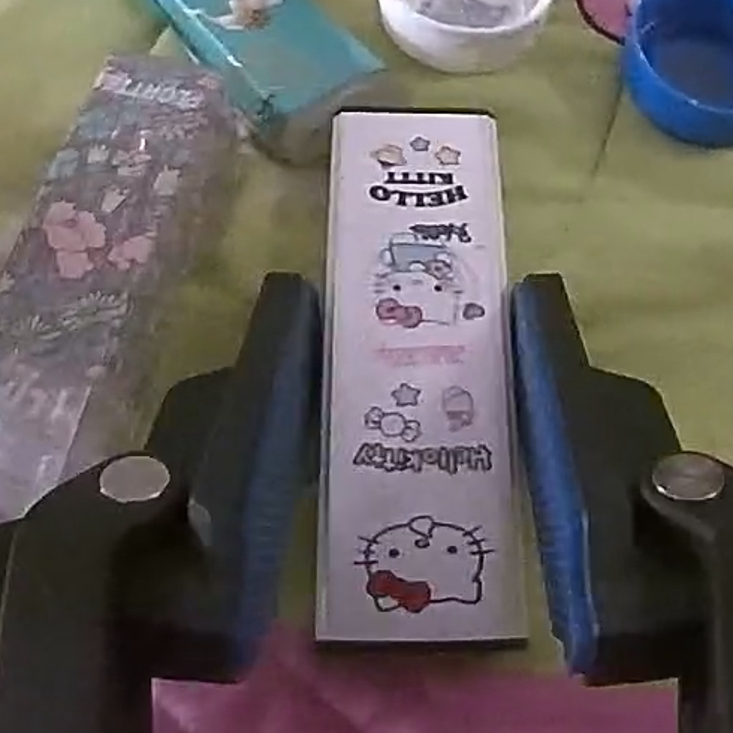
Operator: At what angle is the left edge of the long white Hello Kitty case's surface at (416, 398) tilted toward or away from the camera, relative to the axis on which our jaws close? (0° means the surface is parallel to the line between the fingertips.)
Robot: 2° toward
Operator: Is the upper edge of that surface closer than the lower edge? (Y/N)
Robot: N
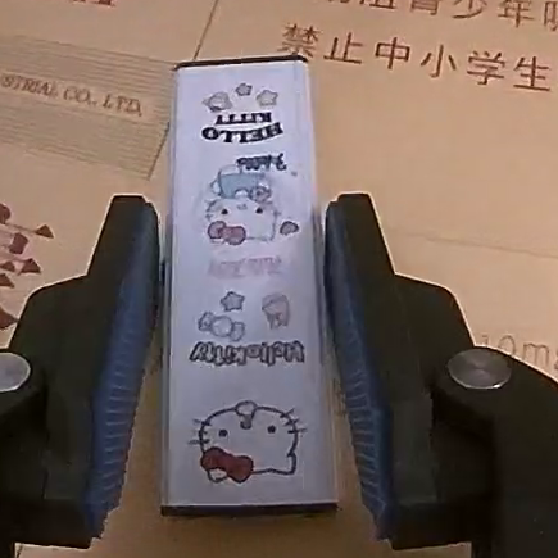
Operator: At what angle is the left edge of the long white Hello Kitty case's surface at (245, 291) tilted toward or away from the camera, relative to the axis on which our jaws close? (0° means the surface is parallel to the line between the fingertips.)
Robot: 7° away
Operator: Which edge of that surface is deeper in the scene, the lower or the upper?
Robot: upper
